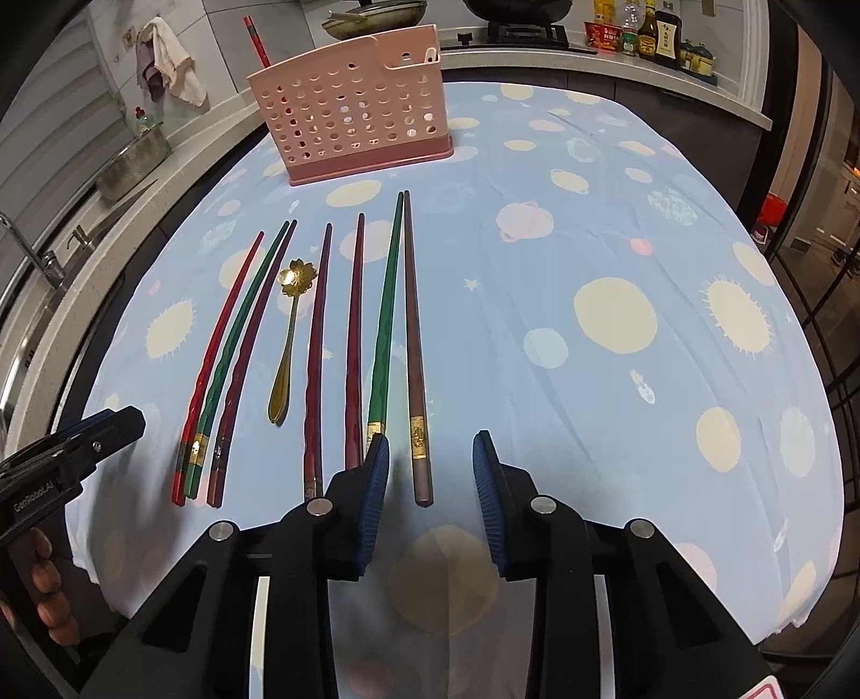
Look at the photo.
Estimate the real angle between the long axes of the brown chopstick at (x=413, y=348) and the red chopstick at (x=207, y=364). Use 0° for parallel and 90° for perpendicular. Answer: 3°
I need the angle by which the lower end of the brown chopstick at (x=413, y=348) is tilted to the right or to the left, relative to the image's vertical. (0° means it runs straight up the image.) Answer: Right by 3°
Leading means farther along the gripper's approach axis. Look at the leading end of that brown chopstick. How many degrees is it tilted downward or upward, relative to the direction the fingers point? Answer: Up by 44°
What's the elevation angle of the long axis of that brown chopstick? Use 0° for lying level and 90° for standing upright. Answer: 0°
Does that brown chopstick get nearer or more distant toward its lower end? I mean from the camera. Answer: Nearer
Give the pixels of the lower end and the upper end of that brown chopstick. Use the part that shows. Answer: (x=423, y=507) and (x=407, y=190)
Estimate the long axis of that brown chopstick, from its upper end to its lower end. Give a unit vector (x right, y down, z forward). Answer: x=0.07, y=0.83, z=-0.55
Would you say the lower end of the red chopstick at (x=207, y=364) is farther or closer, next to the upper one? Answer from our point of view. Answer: Closer
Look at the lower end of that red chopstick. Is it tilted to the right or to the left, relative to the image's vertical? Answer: Left
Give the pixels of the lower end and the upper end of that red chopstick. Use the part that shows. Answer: (x=176, y=504) and (x=263, y=232)
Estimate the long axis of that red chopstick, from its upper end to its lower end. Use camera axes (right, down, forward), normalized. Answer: x=0.01, y=0.84, z=-0.54
